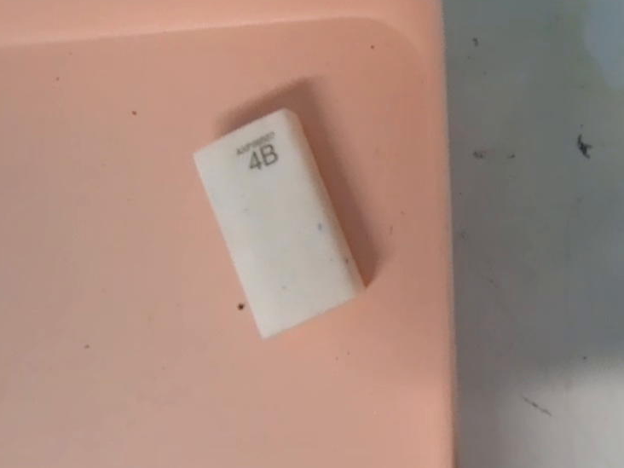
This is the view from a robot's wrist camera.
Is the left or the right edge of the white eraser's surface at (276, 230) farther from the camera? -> left
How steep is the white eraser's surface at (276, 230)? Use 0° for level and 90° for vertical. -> 6°
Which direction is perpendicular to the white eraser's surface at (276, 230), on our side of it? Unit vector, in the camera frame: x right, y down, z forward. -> [-0.23, -0.05, -0.97]
